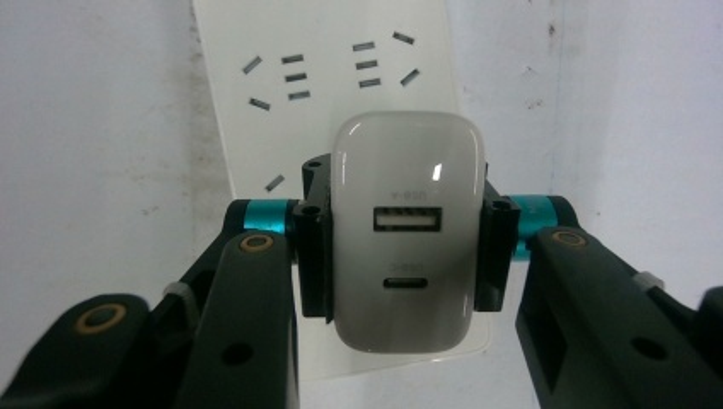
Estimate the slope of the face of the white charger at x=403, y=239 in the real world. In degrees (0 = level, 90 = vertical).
5 degrees
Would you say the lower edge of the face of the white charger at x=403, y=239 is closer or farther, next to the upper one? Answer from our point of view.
farther
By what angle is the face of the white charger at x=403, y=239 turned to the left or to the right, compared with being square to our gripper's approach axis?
3 degrees left
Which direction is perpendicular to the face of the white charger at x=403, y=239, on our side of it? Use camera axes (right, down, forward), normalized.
[-0.04, 0.16, -0.99]
